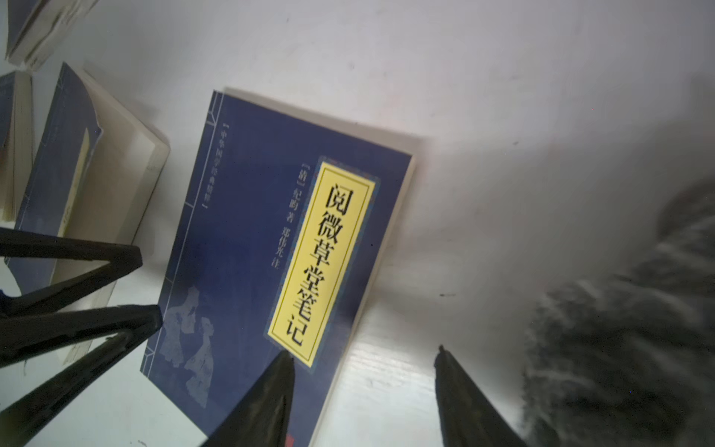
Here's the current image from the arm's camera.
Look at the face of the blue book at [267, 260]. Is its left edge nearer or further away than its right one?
further away

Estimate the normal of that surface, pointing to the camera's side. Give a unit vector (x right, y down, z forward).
[-0.30, 0.03, -0.95]

